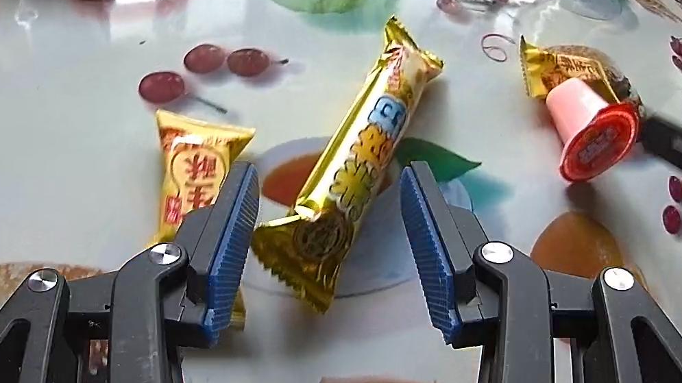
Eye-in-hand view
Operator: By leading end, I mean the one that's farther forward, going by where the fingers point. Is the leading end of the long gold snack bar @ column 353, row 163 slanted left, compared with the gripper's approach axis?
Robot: no
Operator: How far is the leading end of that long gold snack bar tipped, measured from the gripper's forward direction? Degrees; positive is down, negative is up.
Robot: -27
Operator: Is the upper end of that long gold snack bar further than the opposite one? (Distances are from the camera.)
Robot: yes
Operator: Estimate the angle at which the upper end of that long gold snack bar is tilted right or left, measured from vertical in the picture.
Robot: right by 28°
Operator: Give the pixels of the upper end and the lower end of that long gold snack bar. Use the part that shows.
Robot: column 421, row 30 and column 281, row 292
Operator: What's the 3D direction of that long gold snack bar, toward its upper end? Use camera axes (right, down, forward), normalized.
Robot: [0.41, -0.77, 0.48]
